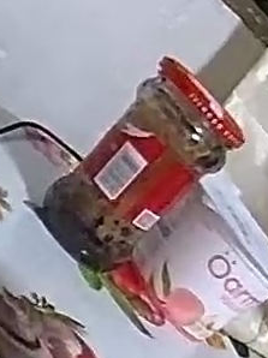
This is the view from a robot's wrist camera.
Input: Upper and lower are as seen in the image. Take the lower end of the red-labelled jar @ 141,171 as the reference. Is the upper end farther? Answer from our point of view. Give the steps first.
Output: Ends: upper 212,92; lower 67,250
Axis, lower to upper (right, down, forward): x=0.69, y=-0.69, z=-0.21
Result: No
